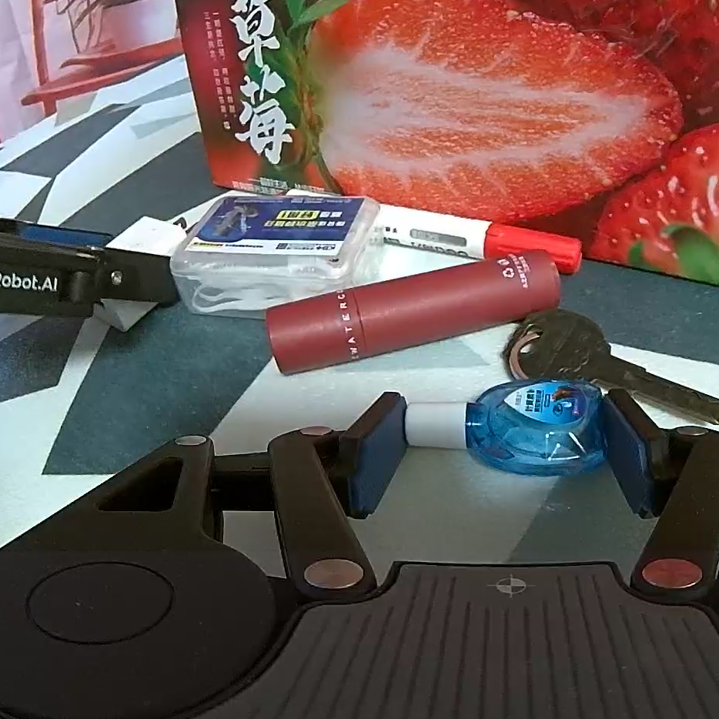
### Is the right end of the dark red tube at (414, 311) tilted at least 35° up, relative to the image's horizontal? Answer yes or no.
no

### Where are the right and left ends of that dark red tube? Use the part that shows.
(559, 276) and (270, 346)

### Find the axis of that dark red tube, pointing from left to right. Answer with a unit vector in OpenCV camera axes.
[0.97, -0.24, -0.01]

